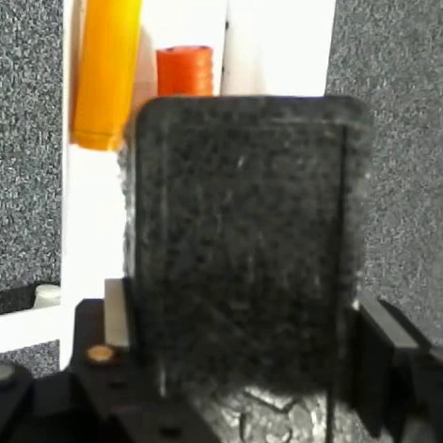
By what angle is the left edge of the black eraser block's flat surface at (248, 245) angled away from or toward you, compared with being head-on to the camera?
toward me by 13°

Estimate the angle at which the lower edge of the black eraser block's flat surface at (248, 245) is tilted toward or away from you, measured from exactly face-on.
away from me by 9°

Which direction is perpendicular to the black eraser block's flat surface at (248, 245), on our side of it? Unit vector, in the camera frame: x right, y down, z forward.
x=0.19, y=0.11, z=-0.98

